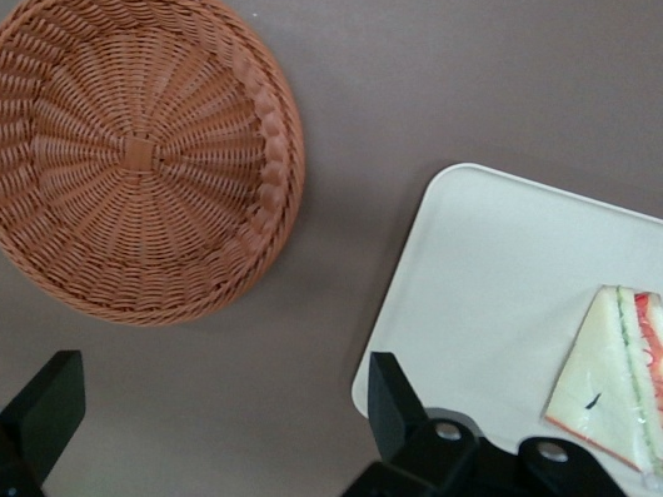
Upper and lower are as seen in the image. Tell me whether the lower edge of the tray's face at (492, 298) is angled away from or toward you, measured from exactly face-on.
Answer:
Away.
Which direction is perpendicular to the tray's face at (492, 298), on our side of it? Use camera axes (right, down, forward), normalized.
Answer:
[0.02, 0.31, -0.95]
